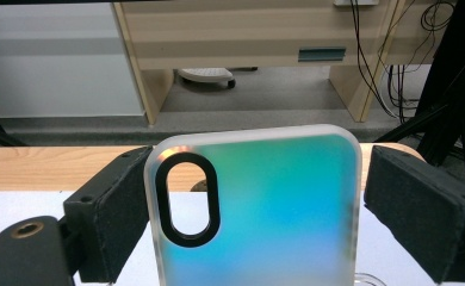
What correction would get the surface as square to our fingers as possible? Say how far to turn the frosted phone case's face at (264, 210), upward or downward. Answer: Turn it 5 deg downward
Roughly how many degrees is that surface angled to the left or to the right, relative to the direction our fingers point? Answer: 2 deg to the right
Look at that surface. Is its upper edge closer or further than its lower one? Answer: Closer
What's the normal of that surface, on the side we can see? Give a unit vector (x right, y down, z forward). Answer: [0.02, 0.22, -0.97]
